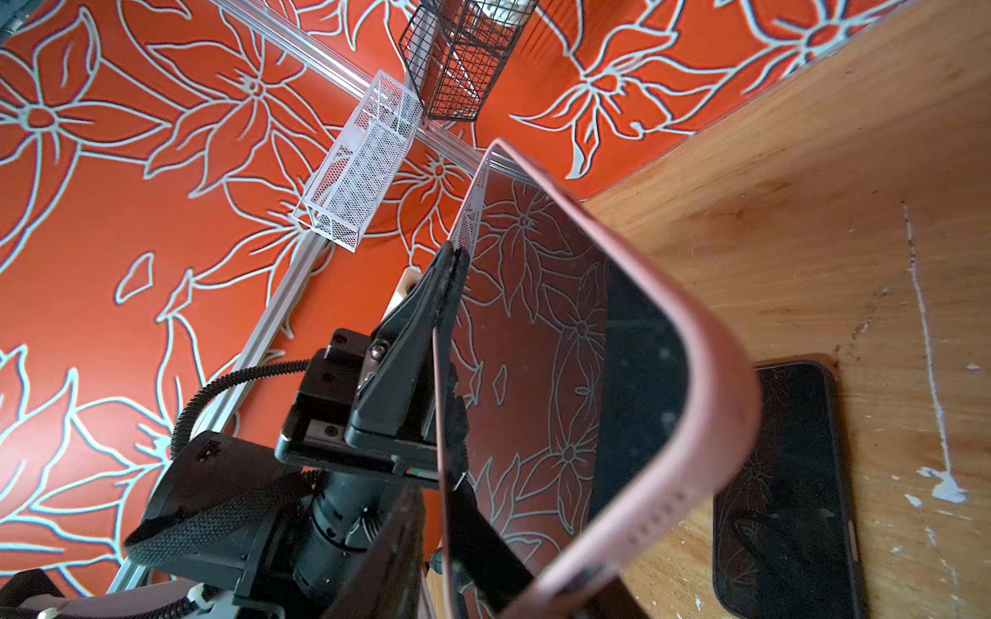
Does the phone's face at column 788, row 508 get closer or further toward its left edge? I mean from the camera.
Further.
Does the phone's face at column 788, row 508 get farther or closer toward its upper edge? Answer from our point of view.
Farther.
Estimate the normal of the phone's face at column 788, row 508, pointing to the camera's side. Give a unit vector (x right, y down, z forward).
x=-0.84, y=-0.44, z=-0.31
